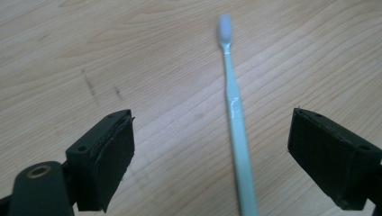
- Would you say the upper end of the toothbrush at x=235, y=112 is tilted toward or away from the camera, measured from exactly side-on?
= Away from the camera
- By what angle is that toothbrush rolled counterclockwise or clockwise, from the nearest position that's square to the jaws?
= 6° counterclockwise
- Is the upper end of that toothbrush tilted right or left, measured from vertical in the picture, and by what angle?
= 8° left
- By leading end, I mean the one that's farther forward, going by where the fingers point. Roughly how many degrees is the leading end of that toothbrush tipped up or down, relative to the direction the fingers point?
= 59° up
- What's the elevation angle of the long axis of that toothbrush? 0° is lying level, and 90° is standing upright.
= 0°
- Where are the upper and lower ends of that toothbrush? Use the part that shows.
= x=221, y=14 and x=249, y=215
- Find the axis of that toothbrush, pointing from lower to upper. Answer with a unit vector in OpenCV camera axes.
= (-0.08, -0.97, 0.23)
